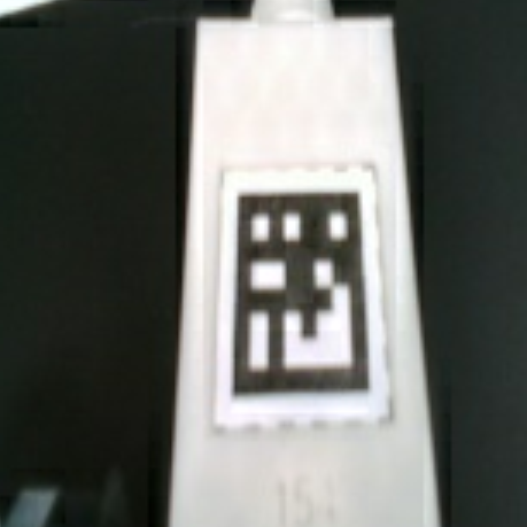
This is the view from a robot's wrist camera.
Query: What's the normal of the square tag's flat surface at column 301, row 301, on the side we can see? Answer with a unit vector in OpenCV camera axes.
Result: (-0.06, -0.53, -0.85)
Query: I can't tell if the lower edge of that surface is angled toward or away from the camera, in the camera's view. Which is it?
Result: Toward the camera
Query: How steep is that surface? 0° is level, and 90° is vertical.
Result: 1°
